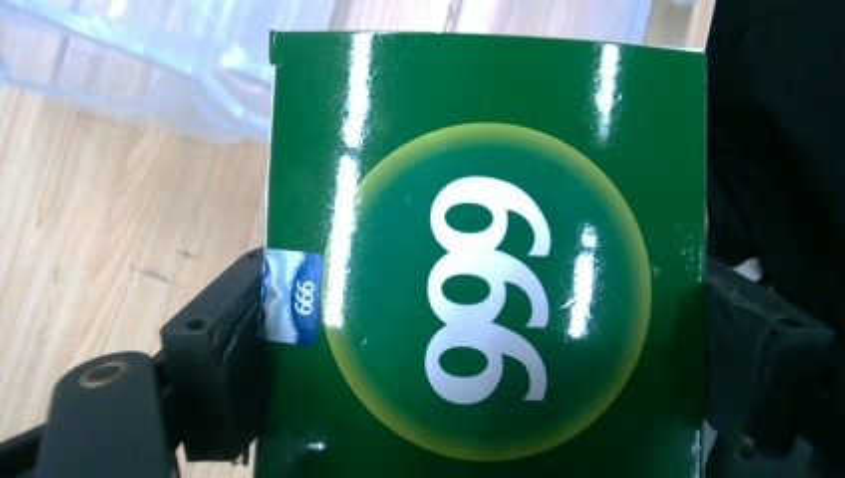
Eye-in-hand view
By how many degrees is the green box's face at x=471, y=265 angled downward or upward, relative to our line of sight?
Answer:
4° downward
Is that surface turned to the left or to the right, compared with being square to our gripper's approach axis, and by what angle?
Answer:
2° to the left
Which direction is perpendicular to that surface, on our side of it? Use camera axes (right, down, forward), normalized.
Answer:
(-0.03, 0.00, -1.00)
